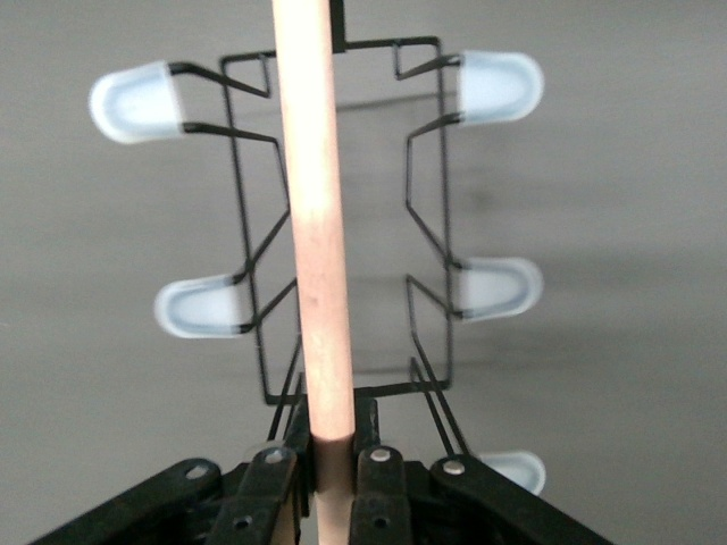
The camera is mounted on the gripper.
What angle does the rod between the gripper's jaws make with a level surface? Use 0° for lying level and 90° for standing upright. 1°
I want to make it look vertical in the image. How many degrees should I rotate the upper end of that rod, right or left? Turn it right by 4°
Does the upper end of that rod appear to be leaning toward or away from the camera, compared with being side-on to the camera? Toward
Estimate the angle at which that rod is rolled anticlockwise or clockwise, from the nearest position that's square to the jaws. Anticlockwise by 1°
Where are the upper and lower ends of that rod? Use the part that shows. 301,0 and 340,544
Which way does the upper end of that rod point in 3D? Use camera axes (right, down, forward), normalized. x=-0.05, y=-0.97, z=-0.23
